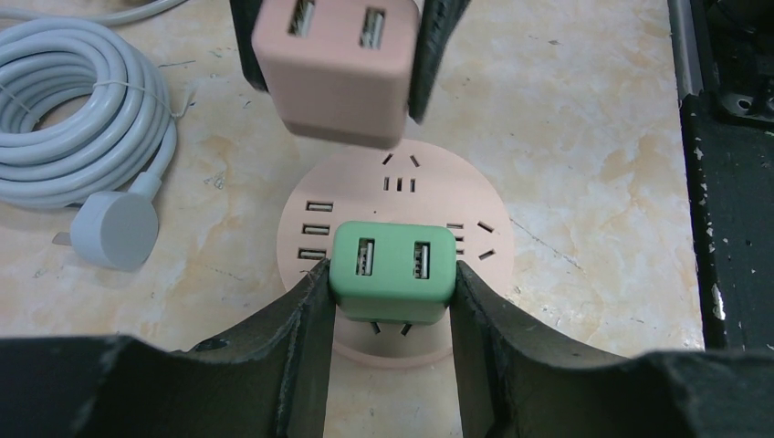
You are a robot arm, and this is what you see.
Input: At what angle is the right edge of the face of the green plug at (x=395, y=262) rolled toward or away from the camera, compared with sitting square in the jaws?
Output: 0°.
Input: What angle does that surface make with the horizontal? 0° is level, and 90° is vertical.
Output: 3°.
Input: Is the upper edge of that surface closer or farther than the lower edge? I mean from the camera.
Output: Farther.
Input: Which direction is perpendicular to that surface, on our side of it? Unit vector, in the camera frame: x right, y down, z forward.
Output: [-0.01, -0.39, -0.92]
